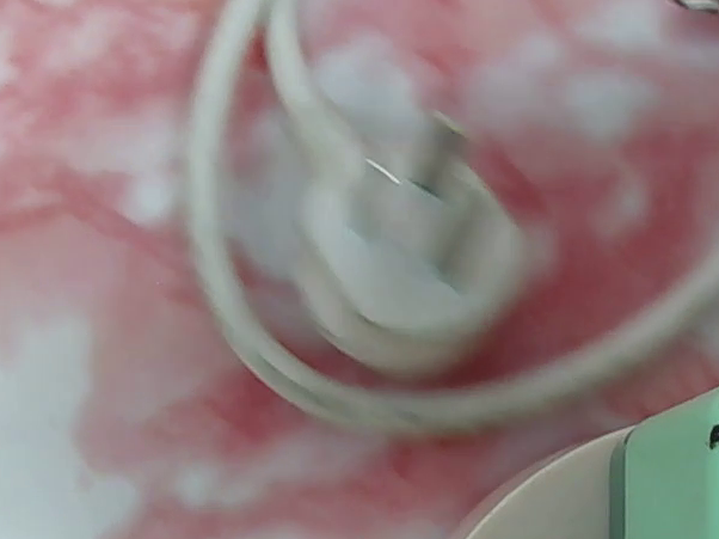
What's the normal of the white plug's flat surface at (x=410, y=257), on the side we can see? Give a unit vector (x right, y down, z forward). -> x=0.17, y=-0.36, z=-0.92
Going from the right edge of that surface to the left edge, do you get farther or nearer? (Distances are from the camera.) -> nearer
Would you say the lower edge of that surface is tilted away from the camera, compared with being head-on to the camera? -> nope
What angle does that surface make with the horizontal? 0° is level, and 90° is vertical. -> 21°
